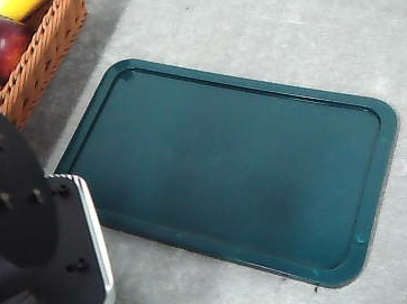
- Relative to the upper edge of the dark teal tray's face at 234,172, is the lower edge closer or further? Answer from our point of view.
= Closer.
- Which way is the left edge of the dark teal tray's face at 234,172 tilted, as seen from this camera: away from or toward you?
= Away from me.
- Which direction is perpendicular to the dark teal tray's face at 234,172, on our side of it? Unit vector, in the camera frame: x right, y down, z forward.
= x=-0.21, y=-0.49, z=-0.84
